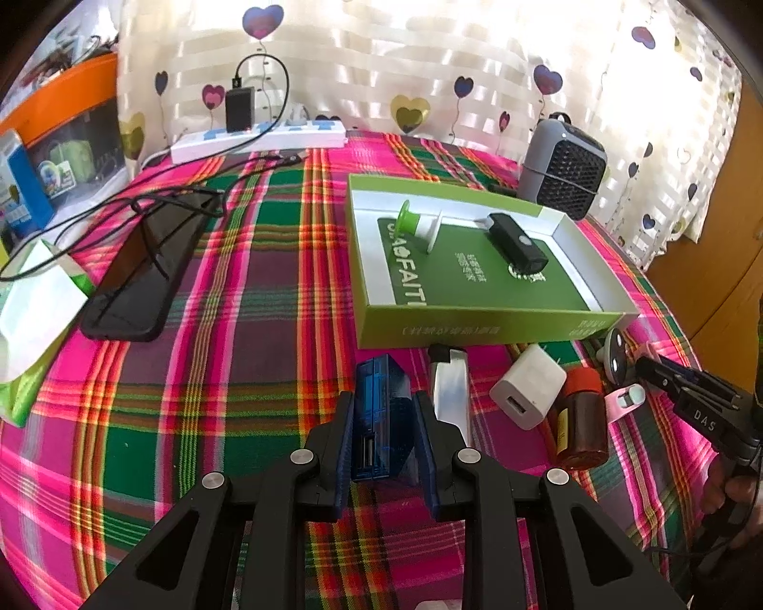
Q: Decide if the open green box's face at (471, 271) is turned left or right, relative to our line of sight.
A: Right
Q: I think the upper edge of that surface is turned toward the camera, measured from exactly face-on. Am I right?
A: No
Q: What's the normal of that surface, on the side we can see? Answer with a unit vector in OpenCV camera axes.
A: [0.17, -0.65, -0.75]
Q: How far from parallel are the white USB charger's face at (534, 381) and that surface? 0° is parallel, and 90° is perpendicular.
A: 1°
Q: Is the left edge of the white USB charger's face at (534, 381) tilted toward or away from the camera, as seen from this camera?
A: Toward the camera
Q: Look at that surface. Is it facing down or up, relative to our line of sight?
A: Up
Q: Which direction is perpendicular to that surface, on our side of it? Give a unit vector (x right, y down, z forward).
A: [0.18, -0.65, -0.74]
